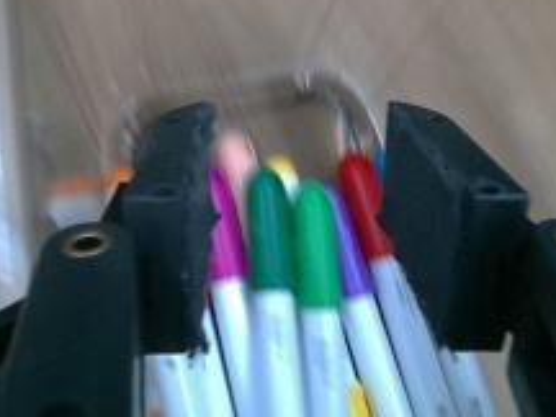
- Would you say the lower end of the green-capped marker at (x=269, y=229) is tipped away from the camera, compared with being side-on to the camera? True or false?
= false
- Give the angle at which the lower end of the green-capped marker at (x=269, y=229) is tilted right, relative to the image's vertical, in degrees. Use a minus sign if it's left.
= 4
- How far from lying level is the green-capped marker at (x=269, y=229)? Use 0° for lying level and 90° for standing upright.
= 1 degree
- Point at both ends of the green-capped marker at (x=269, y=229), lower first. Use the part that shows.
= (x=273, y=290) and (x=265, y=170)
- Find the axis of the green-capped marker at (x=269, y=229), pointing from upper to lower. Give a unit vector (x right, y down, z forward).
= [0.07, 0.97, -0.23]
